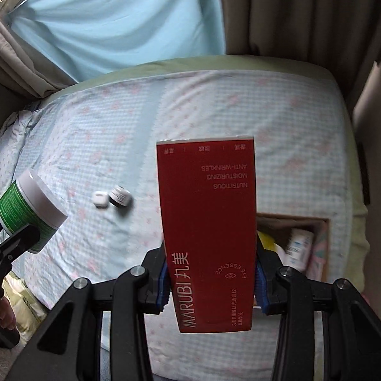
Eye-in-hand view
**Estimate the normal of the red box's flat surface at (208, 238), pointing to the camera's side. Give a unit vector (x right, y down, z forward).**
[-0.10, 0.09, -0.99]

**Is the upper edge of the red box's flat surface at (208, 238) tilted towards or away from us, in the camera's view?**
Towards us.

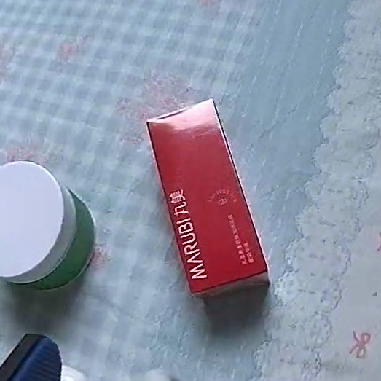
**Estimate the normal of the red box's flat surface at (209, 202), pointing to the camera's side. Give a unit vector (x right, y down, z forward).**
[-0.20, -0.31, -0.93]

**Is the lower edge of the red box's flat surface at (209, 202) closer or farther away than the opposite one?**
Closer.

